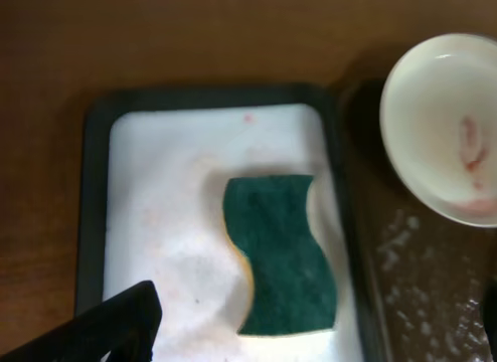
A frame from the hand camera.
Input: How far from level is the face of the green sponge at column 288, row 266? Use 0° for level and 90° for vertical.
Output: 4°
